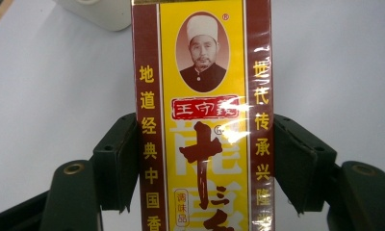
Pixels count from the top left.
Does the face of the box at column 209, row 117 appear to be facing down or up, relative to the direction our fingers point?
Up.
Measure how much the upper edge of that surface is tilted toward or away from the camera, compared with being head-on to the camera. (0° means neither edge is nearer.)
3 degrees toward.
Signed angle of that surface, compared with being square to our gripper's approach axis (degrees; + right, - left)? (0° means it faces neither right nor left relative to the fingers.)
-2
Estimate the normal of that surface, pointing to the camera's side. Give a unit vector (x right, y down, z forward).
[0.02, 0.04, -1.00]
